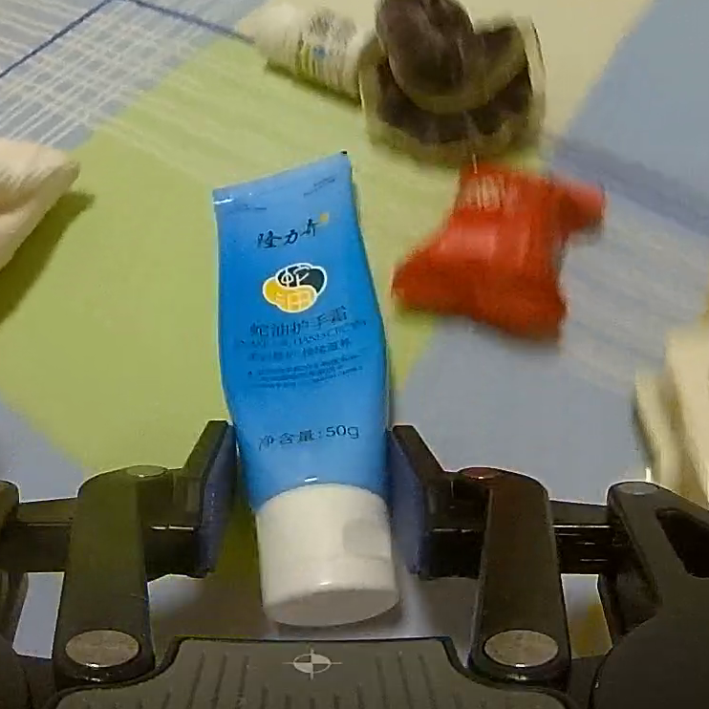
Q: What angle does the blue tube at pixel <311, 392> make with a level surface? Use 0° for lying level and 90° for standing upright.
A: 4°
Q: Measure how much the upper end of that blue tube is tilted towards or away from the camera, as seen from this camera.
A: away by 37°
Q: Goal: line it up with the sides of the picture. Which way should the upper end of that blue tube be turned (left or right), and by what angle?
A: turn it right by 5°
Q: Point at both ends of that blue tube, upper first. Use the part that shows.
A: <290, 155> and <333, 628>
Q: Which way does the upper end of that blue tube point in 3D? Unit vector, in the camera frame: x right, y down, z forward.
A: [-0.11, -0.80, 0.58]
